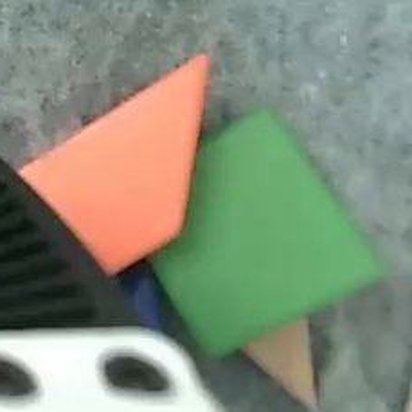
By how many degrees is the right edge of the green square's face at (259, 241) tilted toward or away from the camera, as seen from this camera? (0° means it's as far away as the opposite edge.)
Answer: away by 8°
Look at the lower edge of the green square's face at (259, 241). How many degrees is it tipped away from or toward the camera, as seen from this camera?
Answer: toward by 2°
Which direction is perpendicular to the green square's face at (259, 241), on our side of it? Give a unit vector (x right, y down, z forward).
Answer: x=0.08, y=-0.06, z=-0.99
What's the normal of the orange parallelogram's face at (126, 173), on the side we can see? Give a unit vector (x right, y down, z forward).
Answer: x=-0.01, y=-0.06, z=-1.00
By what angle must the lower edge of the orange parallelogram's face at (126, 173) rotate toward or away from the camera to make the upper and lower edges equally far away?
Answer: turn it away from the camera by 5°
